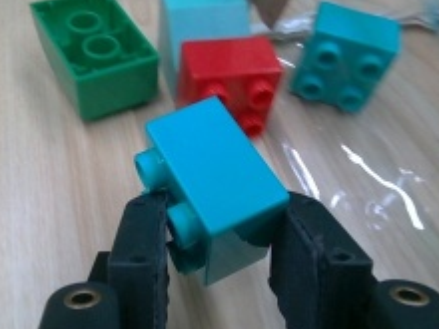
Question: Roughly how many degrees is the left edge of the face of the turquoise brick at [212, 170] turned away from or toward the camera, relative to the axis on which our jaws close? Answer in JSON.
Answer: {"direction": "away", "degrees": 1}

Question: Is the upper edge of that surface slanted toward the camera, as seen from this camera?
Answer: No.

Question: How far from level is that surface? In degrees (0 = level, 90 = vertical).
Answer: 5°.

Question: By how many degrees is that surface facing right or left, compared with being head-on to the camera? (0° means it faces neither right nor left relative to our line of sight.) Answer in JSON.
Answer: {"direction": "right", "degrees": 3}

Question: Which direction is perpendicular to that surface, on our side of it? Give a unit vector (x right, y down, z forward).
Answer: [0.05, -0.58, -0.81]

